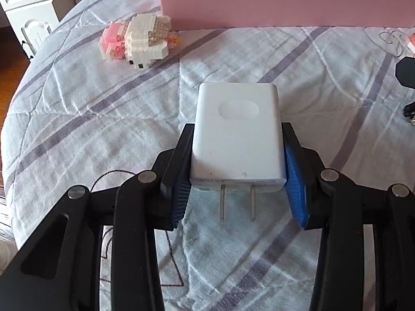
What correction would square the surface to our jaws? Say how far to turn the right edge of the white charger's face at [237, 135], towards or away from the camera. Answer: turn it away from the camera by 1°
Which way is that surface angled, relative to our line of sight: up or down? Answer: up
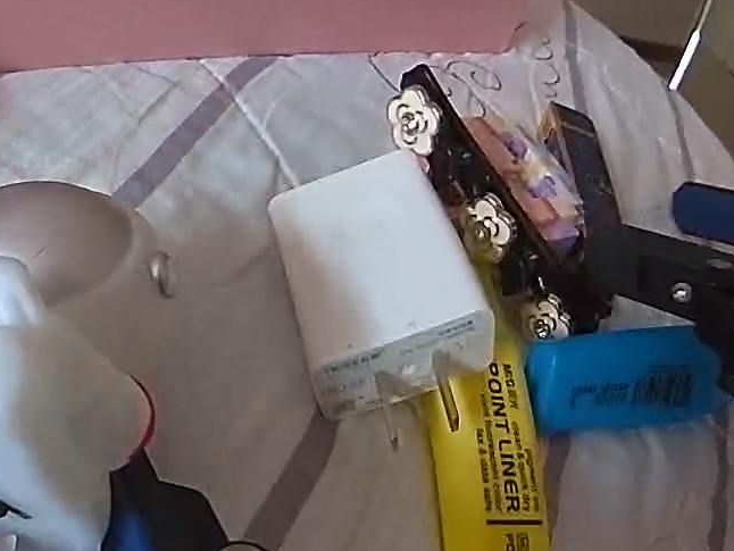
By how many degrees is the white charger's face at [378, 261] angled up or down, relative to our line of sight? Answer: up by 39°
